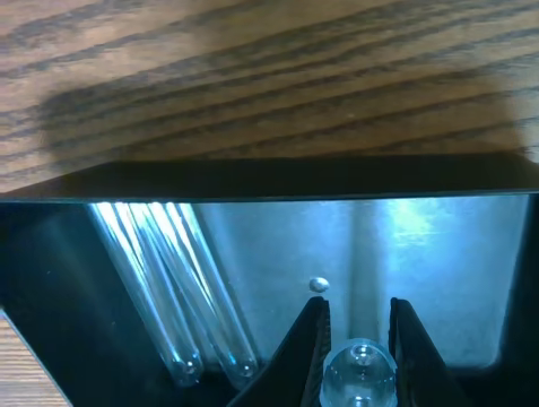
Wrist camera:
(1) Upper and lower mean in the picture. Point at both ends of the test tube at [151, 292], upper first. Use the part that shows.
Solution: [108, 198] and [194, 384]
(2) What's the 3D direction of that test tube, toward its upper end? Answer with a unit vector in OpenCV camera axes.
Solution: (-0.20, -0.88, -0.43)
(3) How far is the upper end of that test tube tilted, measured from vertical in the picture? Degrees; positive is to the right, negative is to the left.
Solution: -25
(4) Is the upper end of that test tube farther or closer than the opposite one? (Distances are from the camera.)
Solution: Closer.
